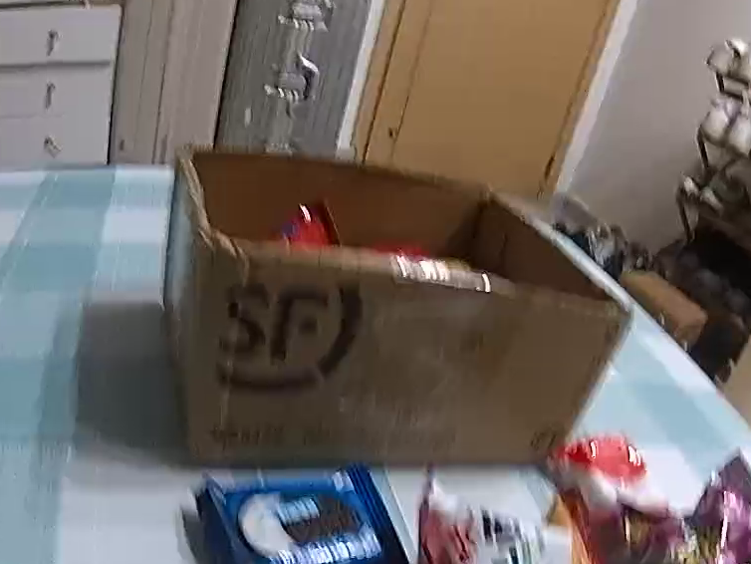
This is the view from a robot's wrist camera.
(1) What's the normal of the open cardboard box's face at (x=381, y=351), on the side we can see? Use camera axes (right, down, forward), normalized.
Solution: (0.26, 0.45, -0.85)
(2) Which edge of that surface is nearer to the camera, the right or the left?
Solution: The left edge
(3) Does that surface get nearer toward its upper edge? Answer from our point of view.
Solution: Yes
